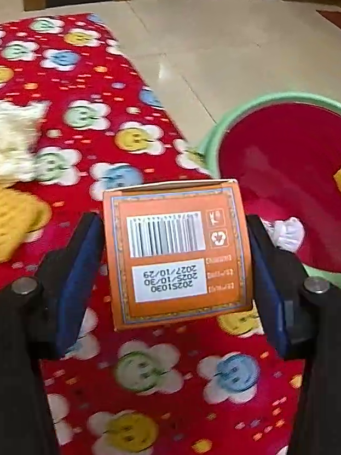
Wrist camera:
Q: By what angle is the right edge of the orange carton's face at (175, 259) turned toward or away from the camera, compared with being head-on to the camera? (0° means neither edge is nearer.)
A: away by 6°
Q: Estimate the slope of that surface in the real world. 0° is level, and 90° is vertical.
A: 21°
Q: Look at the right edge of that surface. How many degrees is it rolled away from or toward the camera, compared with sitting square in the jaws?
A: away by 5°
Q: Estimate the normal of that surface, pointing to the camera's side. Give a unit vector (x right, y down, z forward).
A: x=0.08, y=-0.12, z=-0.99
